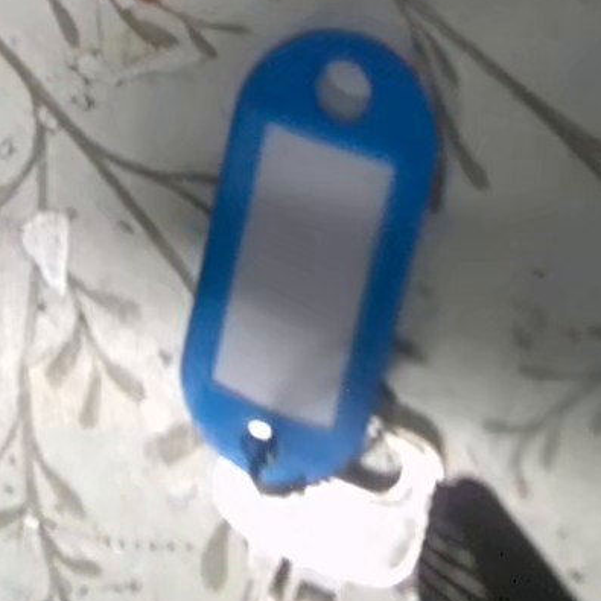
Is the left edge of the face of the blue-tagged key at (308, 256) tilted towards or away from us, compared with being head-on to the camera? Away
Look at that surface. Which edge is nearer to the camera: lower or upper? Upper
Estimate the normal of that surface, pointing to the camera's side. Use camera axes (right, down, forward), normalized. x=-0.17, y=0.36, z=-0.92
